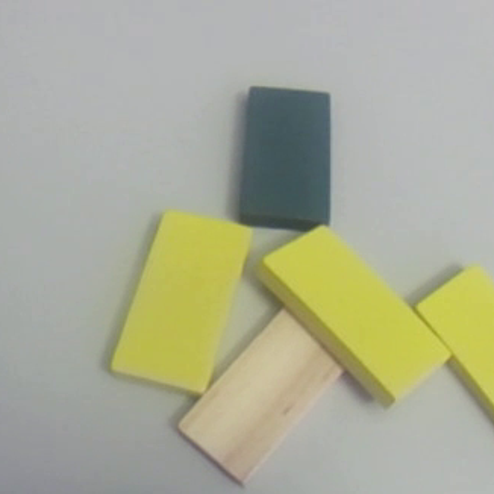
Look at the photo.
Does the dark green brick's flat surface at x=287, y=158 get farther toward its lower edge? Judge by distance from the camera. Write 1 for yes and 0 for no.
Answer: 0
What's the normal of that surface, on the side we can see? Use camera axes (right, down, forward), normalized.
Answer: (-0.01, -0.49, -0.87)
